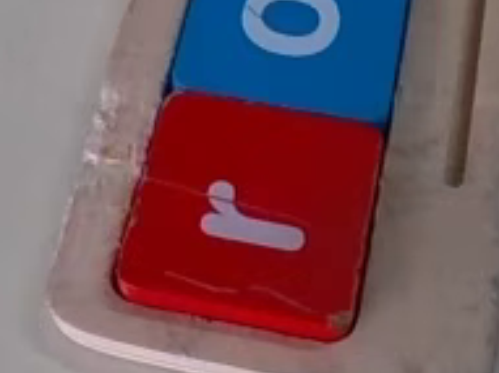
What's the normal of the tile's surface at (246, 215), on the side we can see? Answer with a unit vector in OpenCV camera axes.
(0.03, -0.45, -0.89)
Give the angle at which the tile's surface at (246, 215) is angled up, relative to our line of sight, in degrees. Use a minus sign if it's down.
25
